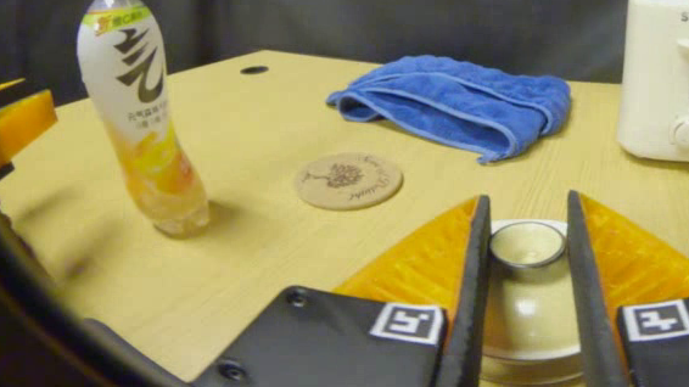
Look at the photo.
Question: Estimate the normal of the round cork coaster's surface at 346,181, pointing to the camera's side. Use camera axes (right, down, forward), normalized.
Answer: [-0.16, -0.82, -0.56]

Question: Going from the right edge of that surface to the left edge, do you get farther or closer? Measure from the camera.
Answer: Farther.

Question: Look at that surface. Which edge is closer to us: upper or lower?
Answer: Lower.

